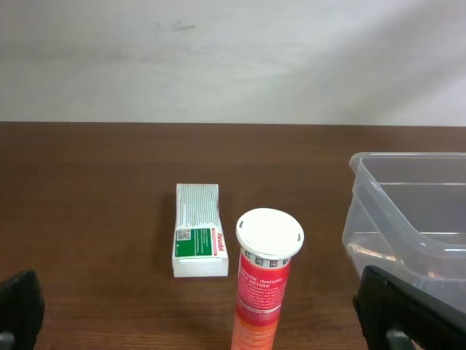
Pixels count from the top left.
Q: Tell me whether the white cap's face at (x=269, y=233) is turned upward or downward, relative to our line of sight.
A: Upward
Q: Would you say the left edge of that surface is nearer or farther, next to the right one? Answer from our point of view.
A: Nearer
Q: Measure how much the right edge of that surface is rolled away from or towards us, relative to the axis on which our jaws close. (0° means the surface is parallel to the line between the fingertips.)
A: 0 degrees
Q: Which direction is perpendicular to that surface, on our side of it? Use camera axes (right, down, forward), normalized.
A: (0.07, -0.78, -0.62)
